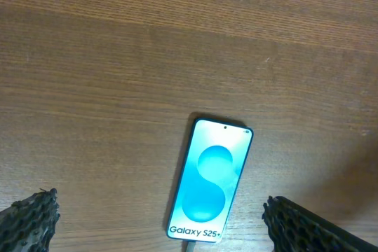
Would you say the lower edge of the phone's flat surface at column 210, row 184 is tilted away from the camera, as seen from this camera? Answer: Yes
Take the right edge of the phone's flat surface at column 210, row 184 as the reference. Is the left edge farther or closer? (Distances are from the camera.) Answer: Closer
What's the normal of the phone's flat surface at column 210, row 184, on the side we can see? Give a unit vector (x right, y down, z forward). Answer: (0.24, 0.19, -0.95)
